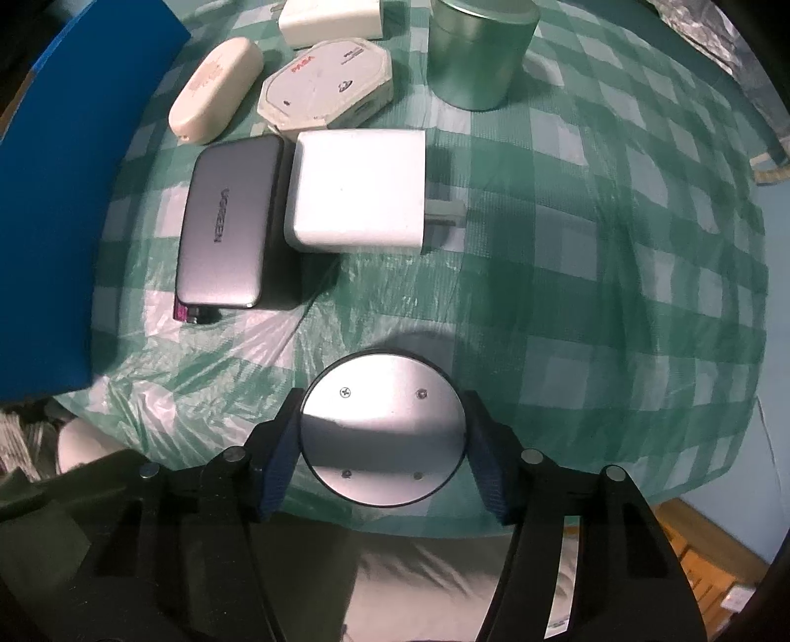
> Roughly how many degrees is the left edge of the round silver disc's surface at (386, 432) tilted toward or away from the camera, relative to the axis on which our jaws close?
away by 3°
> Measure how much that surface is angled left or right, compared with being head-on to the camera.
left by 2°
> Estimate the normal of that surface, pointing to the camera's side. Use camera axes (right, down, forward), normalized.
(-0.01, -0.10, -1.00)
